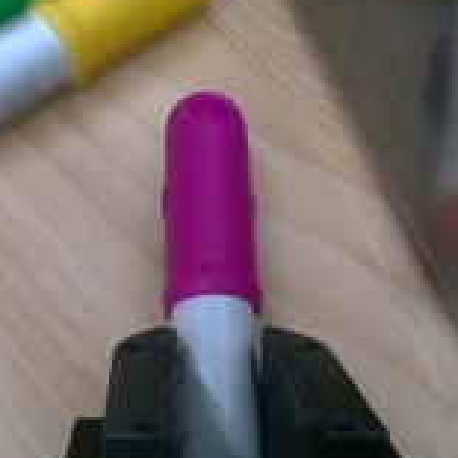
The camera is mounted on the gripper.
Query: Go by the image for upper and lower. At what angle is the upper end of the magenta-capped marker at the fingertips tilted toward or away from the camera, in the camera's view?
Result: 32° away from the camera
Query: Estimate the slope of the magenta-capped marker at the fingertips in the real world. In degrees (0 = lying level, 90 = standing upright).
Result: 3°
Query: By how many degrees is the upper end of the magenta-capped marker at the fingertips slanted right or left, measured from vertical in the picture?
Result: 4° left
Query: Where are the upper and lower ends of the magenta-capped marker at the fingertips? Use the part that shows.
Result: x=199, y=92 and x=215, y=314
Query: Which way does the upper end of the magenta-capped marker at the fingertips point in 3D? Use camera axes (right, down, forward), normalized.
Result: [-0.08, -0.87, 0.49]
